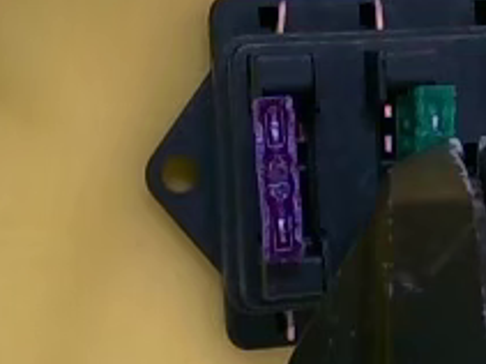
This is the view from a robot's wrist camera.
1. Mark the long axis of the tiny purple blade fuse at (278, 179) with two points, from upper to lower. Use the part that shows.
(270, 96) and (286, 262)
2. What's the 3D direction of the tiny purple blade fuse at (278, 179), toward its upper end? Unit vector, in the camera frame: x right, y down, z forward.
x=-0.10, y=-0.99, z=-0.03
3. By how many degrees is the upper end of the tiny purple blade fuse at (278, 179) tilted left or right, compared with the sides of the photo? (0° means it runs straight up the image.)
6° left
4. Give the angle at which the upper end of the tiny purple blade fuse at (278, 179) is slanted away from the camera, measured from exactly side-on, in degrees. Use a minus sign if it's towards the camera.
-2
